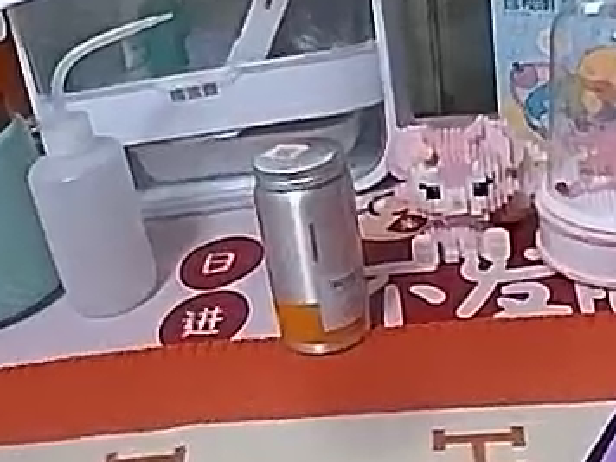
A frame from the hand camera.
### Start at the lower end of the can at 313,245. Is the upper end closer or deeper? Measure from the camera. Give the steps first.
Ends: upper 295,138; lower 331,352
Axis, lower to upper (right, down, forward): x=-0.17, y=-0.93, z=-0.32
Result: Closer.

